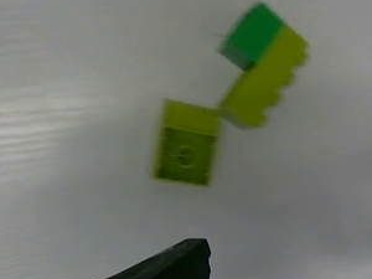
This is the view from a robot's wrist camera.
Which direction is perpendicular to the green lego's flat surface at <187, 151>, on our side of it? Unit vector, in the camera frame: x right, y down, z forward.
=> x=0.21, y=0.02, z=-0.98
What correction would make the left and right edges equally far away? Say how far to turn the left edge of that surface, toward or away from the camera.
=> turn it 12 degrees away from the camera
